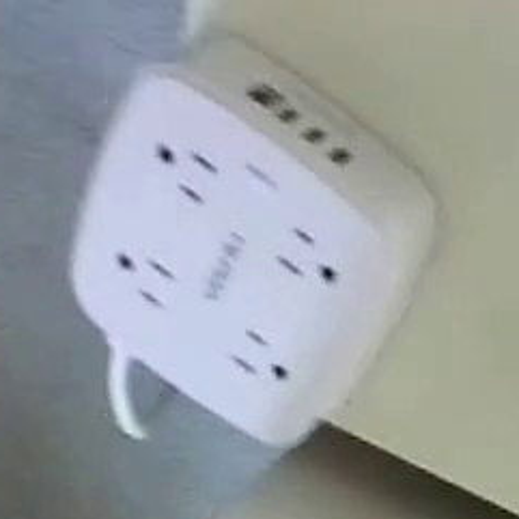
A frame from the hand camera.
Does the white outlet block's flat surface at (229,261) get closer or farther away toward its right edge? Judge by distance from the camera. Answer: Closer
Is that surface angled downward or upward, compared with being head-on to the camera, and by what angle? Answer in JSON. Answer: {"direction": "down", "degrees": 29}
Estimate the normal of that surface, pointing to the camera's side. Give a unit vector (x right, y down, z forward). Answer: x=-0.41, y=0.44, z=-0.80
